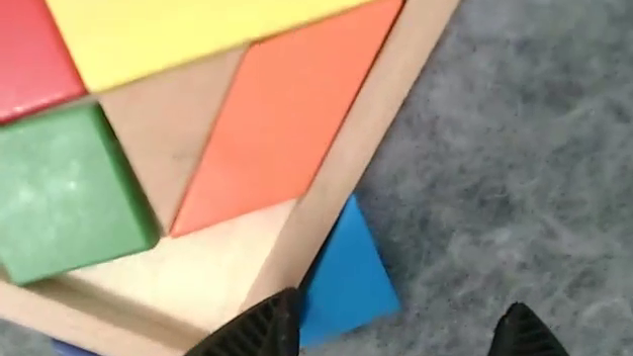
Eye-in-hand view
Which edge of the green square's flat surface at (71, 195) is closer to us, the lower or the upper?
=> the upper edge
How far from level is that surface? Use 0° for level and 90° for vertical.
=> 2°
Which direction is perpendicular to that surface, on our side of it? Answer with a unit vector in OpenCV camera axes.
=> [0.01, 0.23, -0.97]
